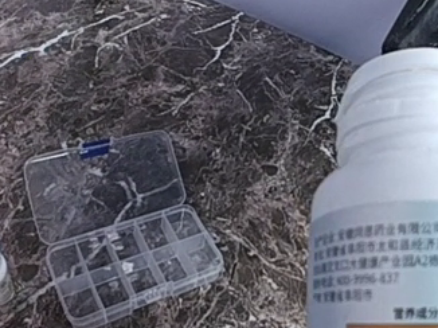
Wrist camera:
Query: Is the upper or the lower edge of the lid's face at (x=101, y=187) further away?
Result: upper
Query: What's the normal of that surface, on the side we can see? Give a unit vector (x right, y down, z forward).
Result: [0.17, -0.71, -0.68]
